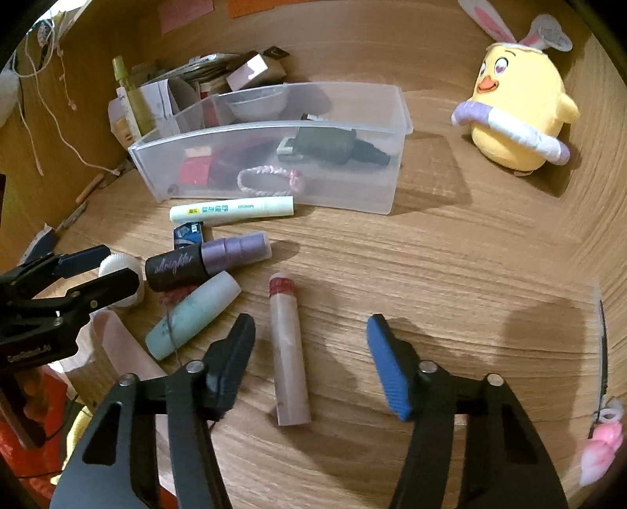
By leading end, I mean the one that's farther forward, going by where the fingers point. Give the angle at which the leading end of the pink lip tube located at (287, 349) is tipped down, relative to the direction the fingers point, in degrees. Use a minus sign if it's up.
-40
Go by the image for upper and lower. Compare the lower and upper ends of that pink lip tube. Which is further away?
upper
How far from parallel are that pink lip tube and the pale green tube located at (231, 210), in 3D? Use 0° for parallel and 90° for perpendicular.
86°
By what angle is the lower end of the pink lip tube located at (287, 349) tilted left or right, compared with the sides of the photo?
right by 5°
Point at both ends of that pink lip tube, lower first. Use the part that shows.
(295, 425) and (281, 272)
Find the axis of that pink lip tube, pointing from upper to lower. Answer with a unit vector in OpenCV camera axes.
[0.12, 0.80, -0.58]
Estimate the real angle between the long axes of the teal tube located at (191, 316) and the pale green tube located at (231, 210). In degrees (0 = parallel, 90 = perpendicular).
43°
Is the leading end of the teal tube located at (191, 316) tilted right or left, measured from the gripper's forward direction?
right
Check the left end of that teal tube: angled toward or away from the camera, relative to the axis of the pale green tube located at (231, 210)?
toward
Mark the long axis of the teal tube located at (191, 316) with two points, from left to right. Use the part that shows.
(149, 352) and (234, 280)
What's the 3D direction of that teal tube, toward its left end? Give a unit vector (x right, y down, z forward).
[-0.69, 0.59, -0.42]
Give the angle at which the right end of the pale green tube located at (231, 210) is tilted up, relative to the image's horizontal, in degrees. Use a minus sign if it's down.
6
